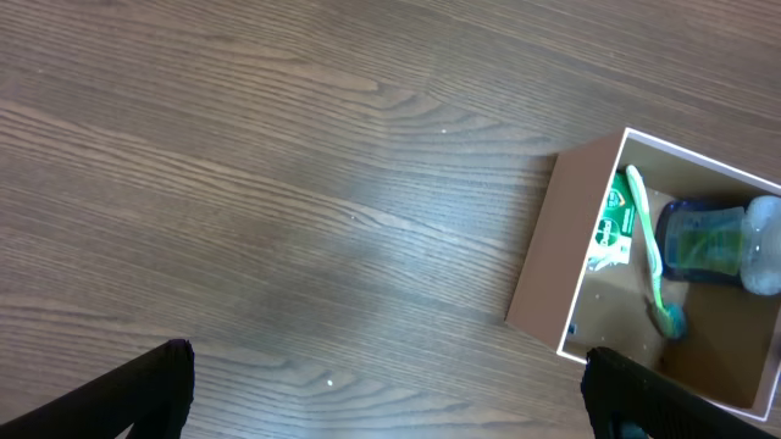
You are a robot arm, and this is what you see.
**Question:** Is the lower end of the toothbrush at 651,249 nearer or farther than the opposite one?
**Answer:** farther

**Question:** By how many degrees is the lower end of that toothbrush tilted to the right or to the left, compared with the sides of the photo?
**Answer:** 13° right

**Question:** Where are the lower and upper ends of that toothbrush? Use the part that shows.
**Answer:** 671,339 and 632,164

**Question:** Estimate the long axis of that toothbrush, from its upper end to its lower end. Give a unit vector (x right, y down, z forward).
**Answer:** x=0.33, y=0.92, z=0.19

